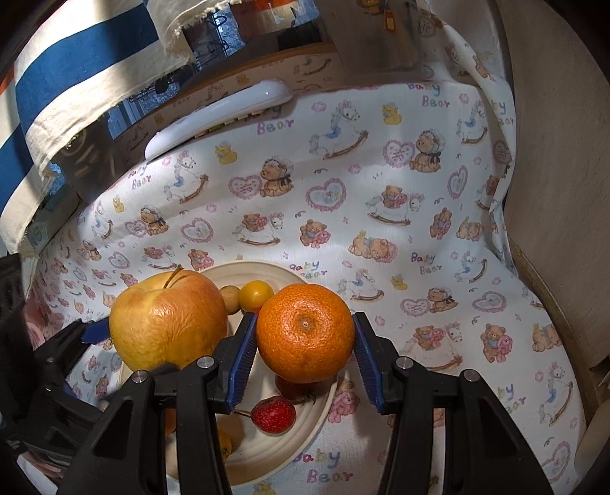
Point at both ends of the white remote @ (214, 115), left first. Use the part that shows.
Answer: (143, 154) and (291, 87)
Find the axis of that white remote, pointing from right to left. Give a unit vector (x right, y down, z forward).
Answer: (-0.96, 0.15, 0.23)
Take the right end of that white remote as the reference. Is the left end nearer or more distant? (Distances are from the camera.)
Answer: more distant
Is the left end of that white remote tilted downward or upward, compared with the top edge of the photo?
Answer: down
